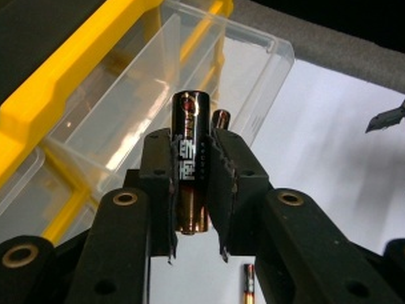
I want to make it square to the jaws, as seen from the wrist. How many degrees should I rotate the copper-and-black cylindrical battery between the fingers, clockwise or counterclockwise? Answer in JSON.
{"turn": "CW", "degrees": 1}
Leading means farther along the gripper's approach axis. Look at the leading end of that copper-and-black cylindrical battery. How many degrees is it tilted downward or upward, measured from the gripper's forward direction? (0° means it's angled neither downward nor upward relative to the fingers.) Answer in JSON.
{"direction": "up", "degrees": 68}
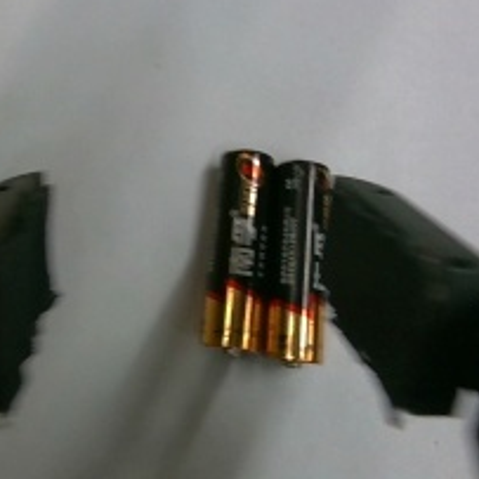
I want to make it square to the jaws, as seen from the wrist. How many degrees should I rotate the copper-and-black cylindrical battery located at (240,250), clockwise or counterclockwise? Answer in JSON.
{"turn": "CCW", "degrees": 7}
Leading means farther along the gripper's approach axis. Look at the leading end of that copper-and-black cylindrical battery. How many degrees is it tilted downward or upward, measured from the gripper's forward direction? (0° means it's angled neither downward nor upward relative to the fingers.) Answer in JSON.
{"direction": "up", "degrees": 59}
